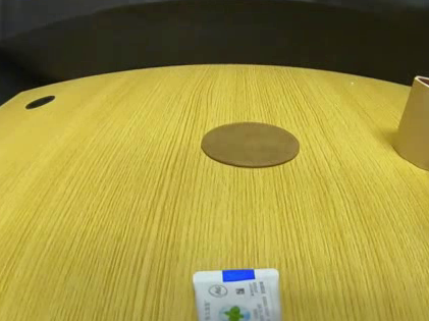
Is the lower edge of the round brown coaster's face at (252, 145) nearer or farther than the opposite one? nearer
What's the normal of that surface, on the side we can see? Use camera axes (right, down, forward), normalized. x=-0.02, y=-0.83, z=-0.55
